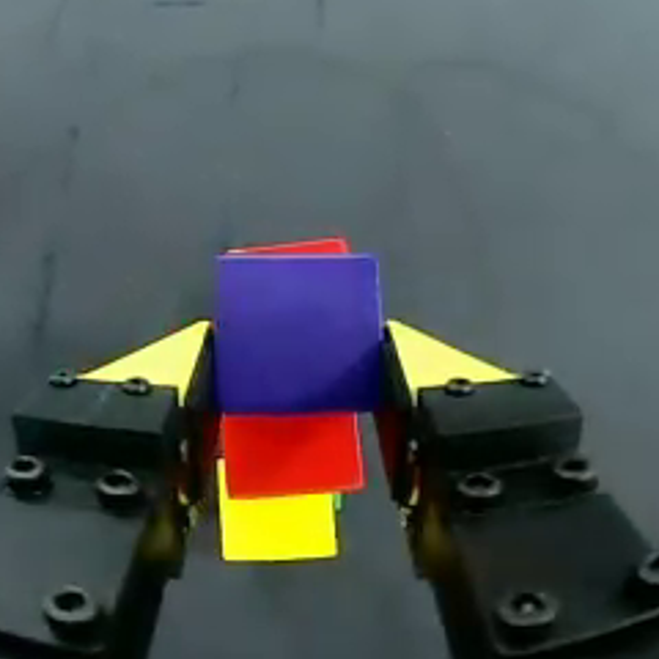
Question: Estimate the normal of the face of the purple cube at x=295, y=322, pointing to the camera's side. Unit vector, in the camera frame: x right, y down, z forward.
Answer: x=0.08, y=-0.38, z=-0.92

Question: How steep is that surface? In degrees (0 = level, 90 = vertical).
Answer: 11 degrees.

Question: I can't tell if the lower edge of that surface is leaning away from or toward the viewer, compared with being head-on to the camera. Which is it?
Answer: Toward.

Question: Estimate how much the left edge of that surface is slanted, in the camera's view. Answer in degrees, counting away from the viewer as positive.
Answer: -2

